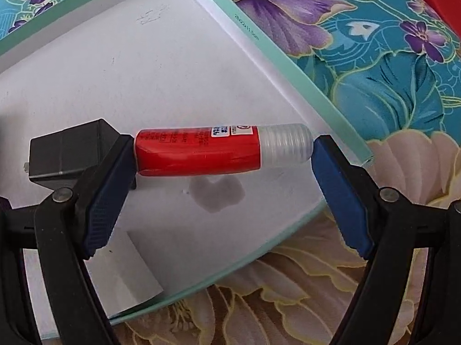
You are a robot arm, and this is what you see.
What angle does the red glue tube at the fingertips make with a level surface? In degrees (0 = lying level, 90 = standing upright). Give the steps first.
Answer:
Ends: left (134, 153); right (315, 142)
Axis, right to left (right, down, forward): x=-1.00, y=0.06, z=-0.03
Up: x=-0.04, y=-0.22, z=-0.98
Result: 3 degrees
